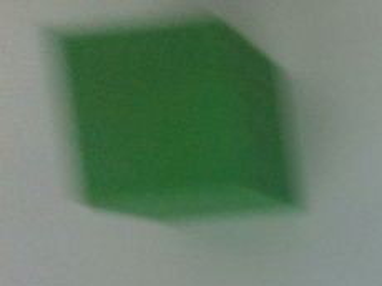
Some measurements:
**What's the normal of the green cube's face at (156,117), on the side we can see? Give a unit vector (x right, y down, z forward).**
x=-0.39, y=-0.14, z=-0.91

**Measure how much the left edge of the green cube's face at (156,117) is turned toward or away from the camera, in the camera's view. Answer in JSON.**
{"direction": "away", "degrees": 25}

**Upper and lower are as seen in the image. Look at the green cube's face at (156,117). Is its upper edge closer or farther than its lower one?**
farther

